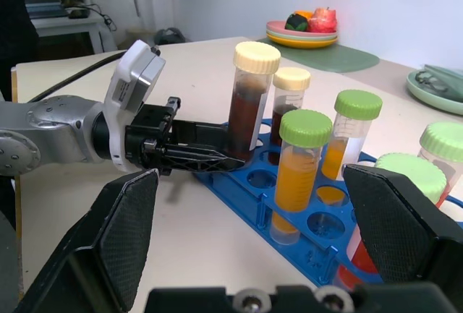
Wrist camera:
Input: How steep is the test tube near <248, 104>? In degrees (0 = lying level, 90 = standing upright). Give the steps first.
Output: Ends: upper <259, 42>; lower <239, 161>
Axis, lower to upper (right, down, forward): x=0.11, y=-0.80, z=-0.59
Up: x=0.02, y=-0.82, z=-0.57
Result: 84 deg
